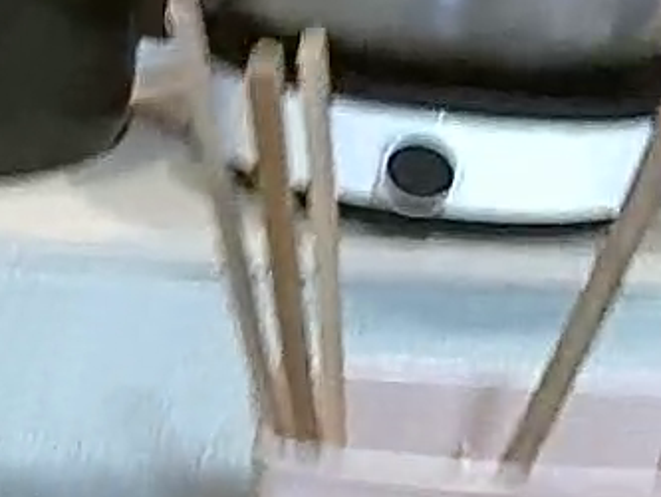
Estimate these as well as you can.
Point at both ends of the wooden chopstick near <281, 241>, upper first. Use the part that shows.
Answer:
<259, 39> and <303, 443>
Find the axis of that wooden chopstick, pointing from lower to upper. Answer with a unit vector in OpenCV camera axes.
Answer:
x=-0.07, y=-0.83, z=-0.55
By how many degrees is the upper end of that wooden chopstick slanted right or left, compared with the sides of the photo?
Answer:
left by 6°
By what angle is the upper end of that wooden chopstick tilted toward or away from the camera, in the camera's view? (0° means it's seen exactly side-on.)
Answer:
toward by 34°
